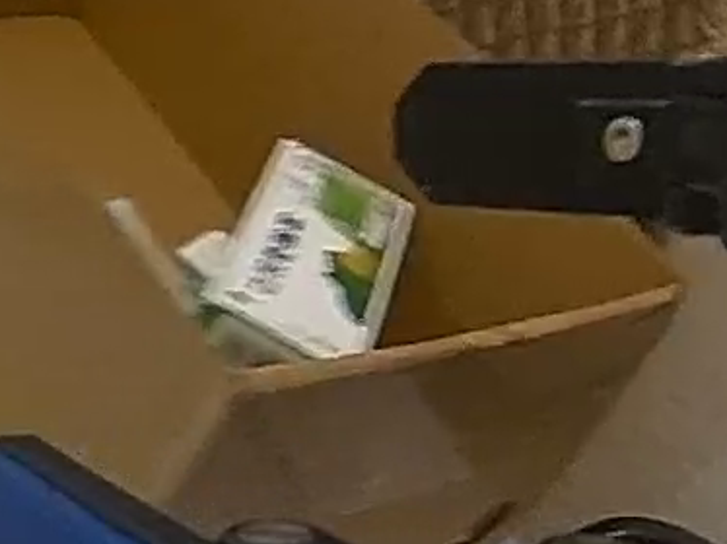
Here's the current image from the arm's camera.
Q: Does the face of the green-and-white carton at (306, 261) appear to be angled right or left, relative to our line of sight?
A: right
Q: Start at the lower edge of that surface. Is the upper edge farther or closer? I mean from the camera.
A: farther
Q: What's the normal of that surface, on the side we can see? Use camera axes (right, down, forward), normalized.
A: x=0.46, y=-0.72, z=-0.53
